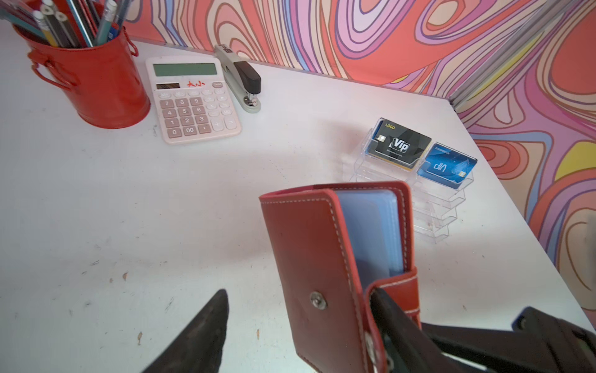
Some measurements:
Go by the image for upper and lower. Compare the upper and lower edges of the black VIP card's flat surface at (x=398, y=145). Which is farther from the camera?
Lower
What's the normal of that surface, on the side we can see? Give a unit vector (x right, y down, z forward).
x=-0.02, y=0.49, z=-0.87
